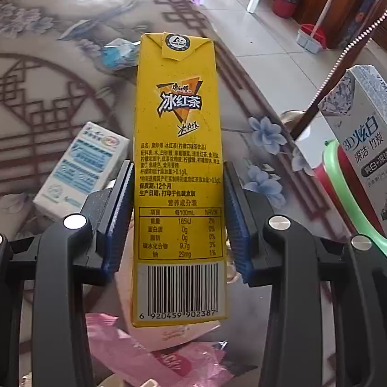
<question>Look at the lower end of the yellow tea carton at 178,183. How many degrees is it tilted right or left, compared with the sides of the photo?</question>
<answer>0°.</answer>
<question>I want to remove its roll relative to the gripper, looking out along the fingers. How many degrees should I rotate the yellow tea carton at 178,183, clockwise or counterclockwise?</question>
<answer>0°.</answer>
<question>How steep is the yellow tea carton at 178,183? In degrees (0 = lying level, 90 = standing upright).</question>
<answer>15°.</answer>
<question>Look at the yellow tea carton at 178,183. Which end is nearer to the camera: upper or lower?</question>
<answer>The lower end.</answer>
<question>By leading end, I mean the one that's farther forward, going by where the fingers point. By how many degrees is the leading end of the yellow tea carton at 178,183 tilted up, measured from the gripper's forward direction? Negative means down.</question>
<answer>48</answer>
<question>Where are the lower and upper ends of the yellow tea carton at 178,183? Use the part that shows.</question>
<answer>178,331 and 178,32</answer>
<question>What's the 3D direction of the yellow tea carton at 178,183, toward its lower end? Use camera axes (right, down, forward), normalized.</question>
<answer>[0.02, 0.99, -0.13]</answer>
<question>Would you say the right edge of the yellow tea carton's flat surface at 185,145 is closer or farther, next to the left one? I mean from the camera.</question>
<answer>Farther.</answer>
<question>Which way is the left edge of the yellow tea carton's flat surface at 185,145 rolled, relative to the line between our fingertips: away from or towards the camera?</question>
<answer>Towards the camera.</answer>
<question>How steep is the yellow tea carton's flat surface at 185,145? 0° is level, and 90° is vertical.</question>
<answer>17°.</answer>
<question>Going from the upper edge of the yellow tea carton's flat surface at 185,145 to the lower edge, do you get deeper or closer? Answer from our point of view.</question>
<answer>Closer.</answer>
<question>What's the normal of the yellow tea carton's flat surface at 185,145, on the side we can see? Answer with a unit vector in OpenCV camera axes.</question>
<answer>[0.21, -0.11, -0.97]</answer>
